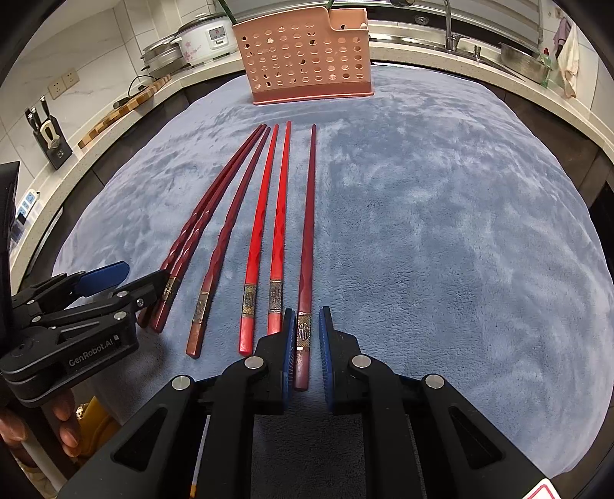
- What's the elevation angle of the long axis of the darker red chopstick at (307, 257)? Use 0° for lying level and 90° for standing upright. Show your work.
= Ends: upper (314, 124); lower (300, 390)
Axis, lower to upper (right, down, forward): x=0.04, y=-0.82, z=0.57
Up: x=-0.16, y=-0.55, z=-0.82
Result: 1°
